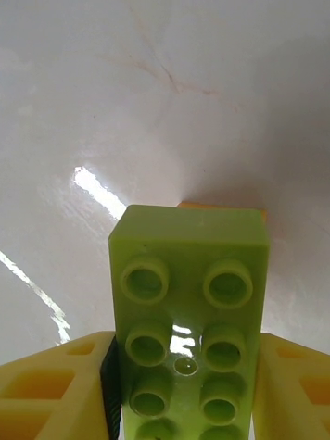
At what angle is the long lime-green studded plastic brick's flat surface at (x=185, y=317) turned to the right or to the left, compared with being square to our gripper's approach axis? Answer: left by 6 deg
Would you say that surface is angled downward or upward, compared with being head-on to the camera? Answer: down
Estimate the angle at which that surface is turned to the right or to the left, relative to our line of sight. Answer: left by 7 deg
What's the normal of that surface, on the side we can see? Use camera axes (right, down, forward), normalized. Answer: x=-0.15, y=0.32, z=-0.94
